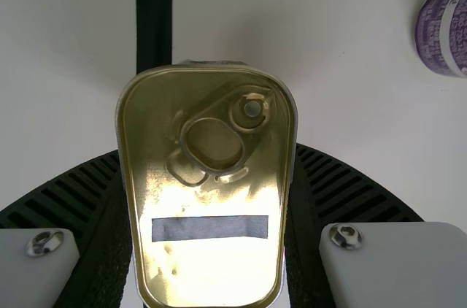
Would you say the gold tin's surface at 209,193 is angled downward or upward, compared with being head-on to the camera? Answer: downward
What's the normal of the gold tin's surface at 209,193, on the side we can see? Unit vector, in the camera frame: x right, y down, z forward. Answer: (0.07, 0.32, -0.95)
